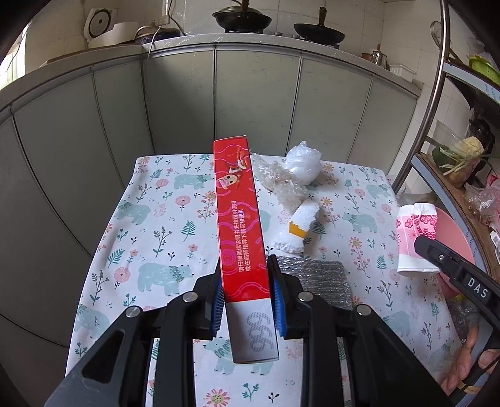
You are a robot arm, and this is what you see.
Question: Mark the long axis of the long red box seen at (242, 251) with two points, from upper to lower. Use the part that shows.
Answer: (231, 137) and (255, 363)

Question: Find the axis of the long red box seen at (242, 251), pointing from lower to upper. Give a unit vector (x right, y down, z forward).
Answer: [-0.12, -0.90, 0.43]

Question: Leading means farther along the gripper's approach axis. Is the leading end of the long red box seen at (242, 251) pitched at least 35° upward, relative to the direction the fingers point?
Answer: yes

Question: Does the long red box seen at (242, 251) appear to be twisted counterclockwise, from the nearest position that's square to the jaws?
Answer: yes

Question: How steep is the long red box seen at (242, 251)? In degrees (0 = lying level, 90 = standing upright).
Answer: 20°

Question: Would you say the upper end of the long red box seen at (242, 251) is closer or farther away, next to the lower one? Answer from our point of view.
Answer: farther away

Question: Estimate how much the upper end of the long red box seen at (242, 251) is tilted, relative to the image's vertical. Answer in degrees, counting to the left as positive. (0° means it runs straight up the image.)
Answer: 6

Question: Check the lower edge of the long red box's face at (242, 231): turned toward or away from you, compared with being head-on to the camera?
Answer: toward

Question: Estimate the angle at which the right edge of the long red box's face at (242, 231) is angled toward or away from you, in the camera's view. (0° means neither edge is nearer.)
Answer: 4° toward

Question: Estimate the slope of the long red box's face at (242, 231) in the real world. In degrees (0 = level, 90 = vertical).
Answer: 22°

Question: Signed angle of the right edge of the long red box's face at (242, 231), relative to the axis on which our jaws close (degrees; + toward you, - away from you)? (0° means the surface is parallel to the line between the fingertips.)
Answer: 3

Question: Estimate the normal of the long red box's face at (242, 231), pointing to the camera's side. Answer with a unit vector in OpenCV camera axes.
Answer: [-0.03, -0.41, -0.91]

